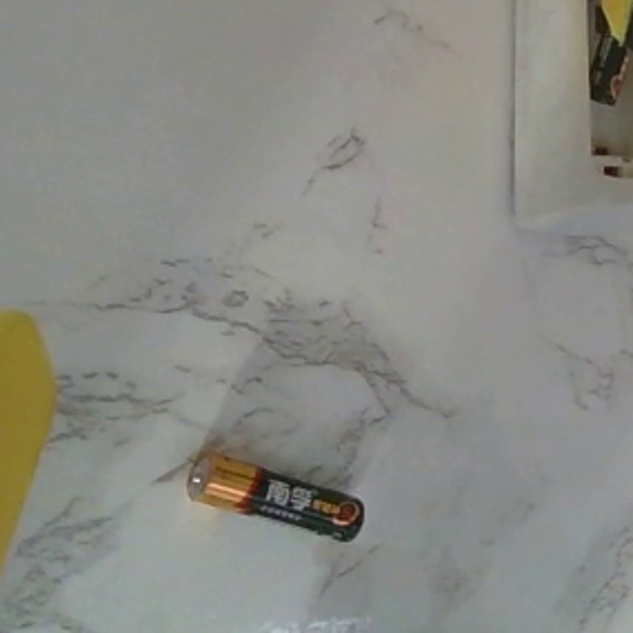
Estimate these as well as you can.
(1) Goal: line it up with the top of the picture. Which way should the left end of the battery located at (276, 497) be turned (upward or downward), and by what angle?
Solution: Turn it downward by 16 deg.
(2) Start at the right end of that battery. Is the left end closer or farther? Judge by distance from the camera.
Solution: Closer.
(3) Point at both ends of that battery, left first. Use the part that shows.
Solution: (189, 471) and (362, 522)
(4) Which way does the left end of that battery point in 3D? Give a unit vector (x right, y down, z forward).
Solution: x=-0.83, y=-0.36, z=-0.43
